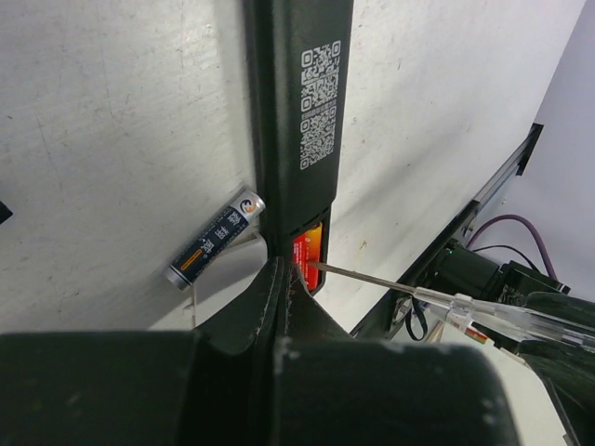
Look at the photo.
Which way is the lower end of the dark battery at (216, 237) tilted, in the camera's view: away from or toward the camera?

toward the camera

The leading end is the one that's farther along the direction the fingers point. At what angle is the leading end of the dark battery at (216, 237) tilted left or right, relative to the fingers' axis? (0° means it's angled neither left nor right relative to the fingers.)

right by 40°

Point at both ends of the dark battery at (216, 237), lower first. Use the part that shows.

(172, 281) and (257, 195)

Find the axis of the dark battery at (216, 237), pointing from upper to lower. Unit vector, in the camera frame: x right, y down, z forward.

x=-0.63, y=0.70, z=-0.34

